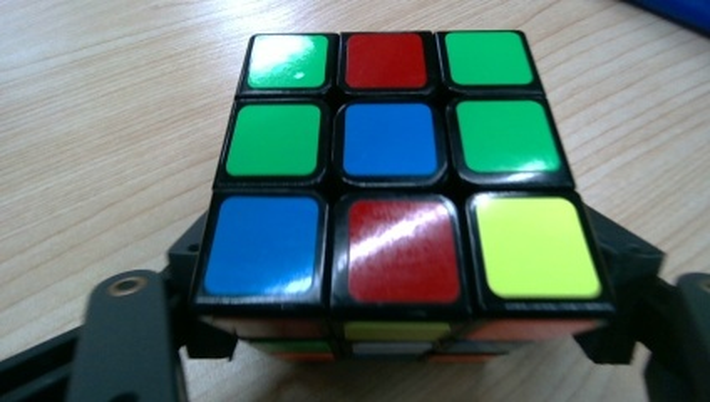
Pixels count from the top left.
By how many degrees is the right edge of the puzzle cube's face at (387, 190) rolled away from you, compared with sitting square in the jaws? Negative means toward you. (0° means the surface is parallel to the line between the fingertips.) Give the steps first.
Normal (right, down, forward): [-0.05, -0.50, -0.86]
Line between the fingertips: [1.00, 0.00, 0.00]
Result: -3

